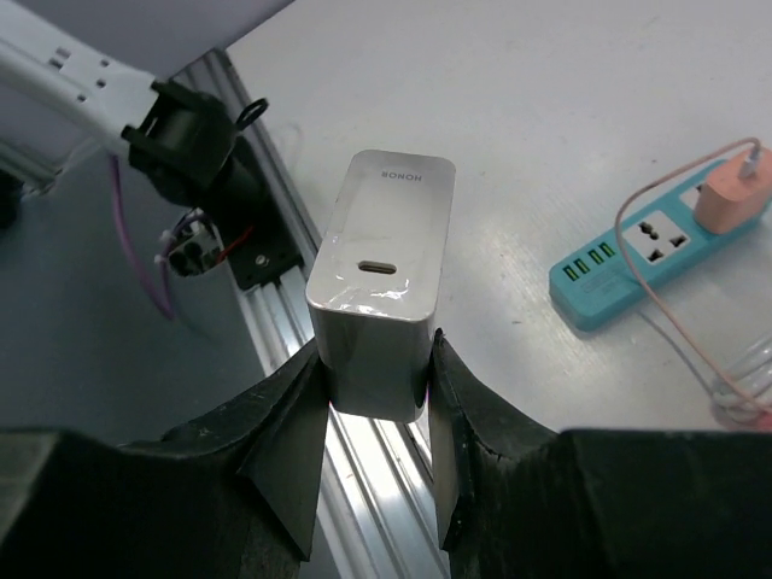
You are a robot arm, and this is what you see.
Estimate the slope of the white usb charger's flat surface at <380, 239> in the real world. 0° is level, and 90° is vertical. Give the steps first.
Normal (right, down, forward): x=-0.03, y=-0.57, z=-0.82
Up: x=-0.33, y=-0.37, z=-0.87
Result: 21 degrees.
